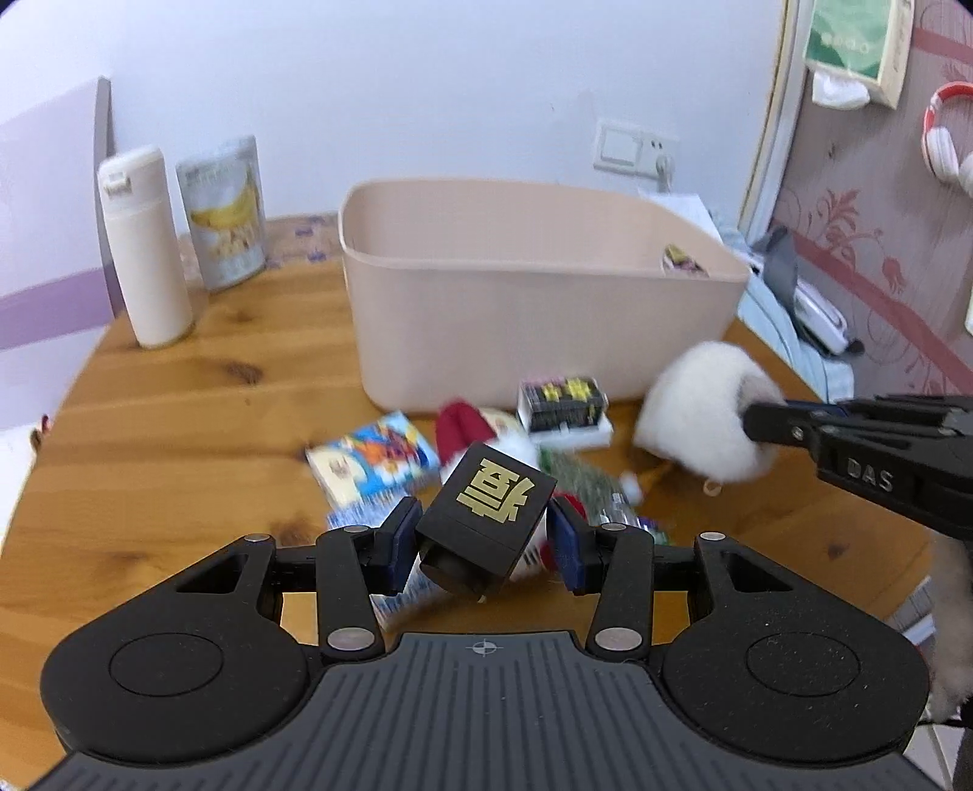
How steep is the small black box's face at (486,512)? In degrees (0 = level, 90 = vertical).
9 degrees

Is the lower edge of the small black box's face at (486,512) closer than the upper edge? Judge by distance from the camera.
yes

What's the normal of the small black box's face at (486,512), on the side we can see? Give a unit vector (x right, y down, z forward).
x=0.09, y=-0.65, z=-0.75

